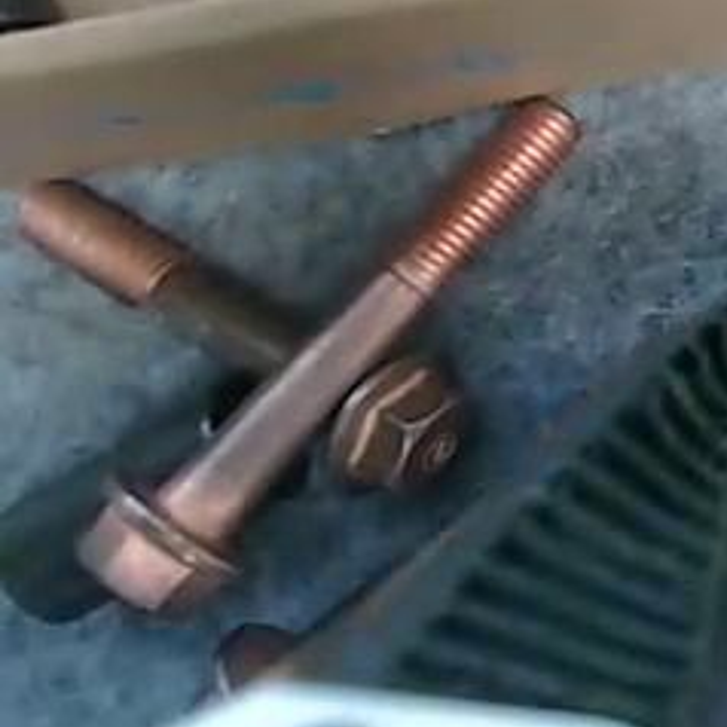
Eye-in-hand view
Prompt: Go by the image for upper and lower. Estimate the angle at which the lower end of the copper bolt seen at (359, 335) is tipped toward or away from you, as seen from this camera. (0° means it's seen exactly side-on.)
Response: toward by 4 degrees

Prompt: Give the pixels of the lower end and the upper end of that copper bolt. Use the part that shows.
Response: (123, 600) and (563, 110)

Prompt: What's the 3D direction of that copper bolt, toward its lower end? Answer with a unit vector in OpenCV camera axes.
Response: (-0.63, 0.77, -0.06)

